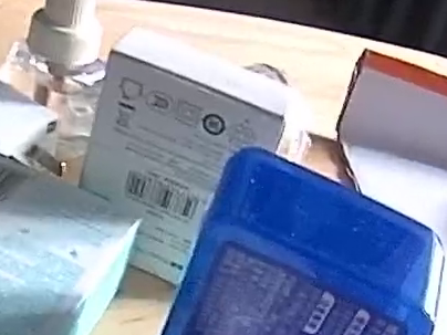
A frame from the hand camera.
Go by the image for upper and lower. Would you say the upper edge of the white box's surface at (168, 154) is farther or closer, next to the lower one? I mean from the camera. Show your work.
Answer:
Normal (right, down, forward): x=-0.22, y=0.43, z=-0.87
Result: Closer
